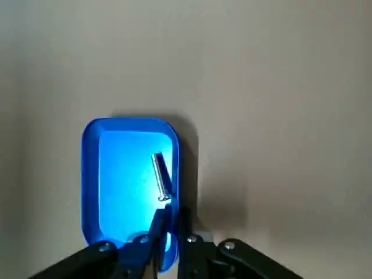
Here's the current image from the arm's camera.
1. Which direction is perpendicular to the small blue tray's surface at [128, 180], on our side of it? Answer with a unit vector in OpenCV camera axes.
x=-0.33, y=0.03, z=-0.94
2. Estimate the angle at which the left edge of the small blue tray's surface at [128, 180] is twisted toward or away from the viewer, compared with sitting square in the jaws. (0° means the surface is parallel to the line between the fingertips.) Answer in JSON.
{"direction": "away", "degrees": 19}
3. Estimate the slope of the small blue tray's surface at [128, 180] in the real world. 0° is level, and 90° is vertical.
6°.
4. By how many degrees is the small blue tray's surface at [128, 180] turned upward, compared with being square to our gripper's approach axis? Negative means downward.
5
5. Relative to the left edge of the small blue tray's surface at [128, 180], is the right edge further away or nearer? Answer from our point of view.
Nearer.
